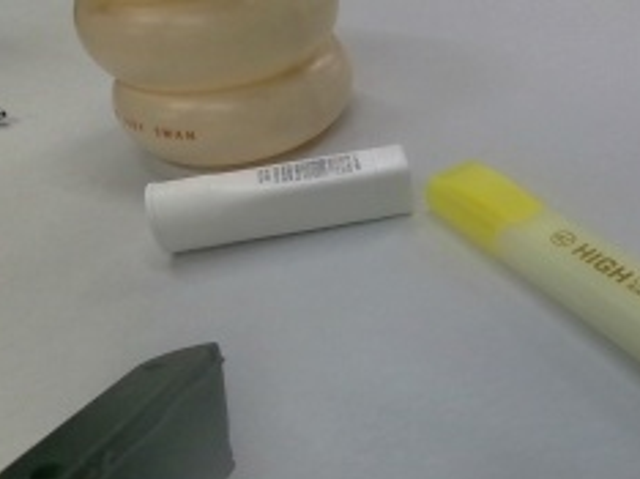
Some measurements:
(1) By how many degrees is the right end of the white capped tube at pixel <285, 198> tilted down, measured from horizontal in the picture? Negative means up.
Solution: -10
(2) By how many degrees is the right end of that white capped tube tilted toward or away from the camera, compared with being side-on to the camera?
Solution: 3° toward
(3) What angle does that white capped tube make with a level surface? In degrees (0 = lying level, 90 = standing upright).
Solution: 1°
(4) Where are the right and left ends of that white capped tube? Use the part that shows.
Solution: <410, 175> and <150, 223>
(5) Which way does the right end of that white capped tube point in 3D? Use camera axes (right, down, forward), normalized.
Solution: (0.98, -0.20, -0.01)
